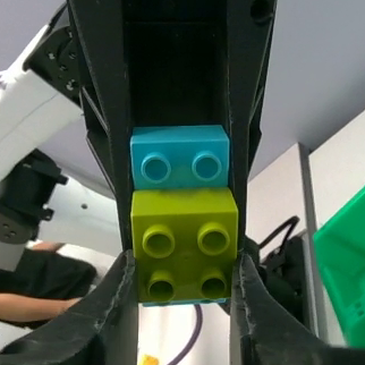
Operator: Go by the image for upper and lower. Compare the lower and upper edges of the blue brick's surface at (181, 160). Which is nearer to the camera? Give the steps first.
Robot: Normal (right, down, forward): (0.00, 0.22, -0.98)
Result: Upper
